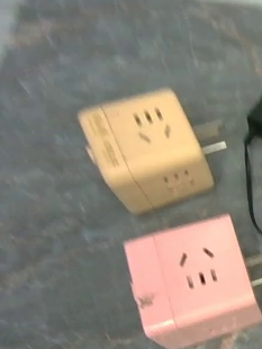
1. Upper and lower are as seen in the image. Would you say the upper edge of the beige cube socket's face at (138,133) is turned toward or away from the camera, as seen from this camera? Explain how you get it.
Normal (right, down, forward): x=-0.26, y=-0.46, z=-0.85
Result: away from the camera
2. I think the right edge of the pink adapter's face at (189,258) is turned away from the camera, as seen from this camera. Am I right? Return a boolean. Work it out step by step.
Normal (right, down, forward): x=-0.26, y=-0.47, z=-0.84
Result: false
